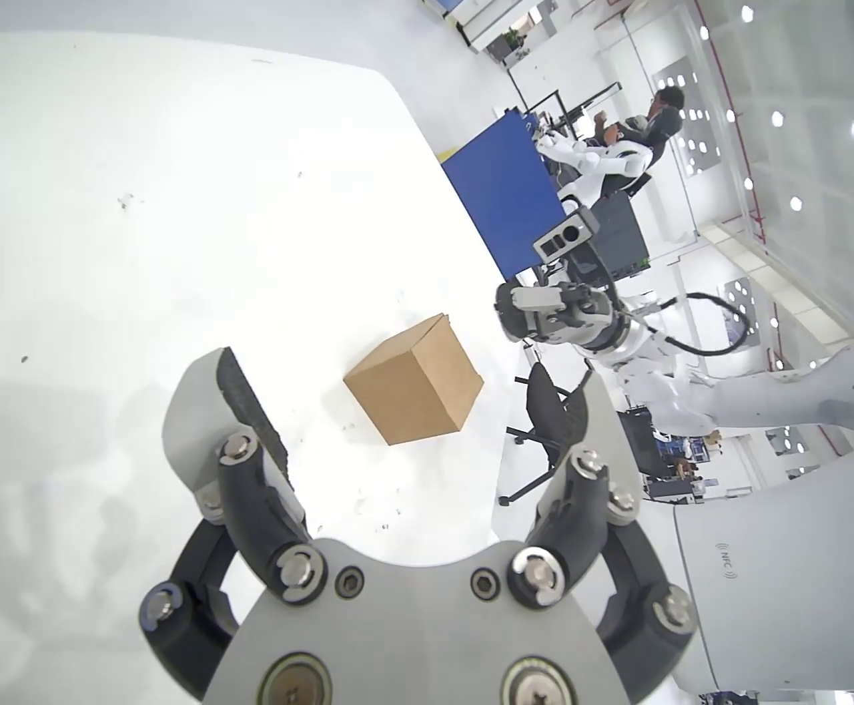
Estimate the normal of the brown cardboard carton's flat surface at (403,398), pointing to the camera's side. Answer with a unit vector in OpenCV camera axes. x=-0.33, y=0.44, z=-0.83
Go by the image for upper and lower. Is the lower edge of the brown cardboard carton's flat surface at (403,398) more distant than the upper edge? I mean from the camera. Yes.
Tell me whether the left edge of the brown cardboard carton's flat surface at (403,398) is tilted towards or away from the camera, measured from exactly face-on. Away.
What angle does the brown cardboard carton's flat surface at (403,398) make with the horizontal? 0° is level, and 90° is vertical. 88 degrees.
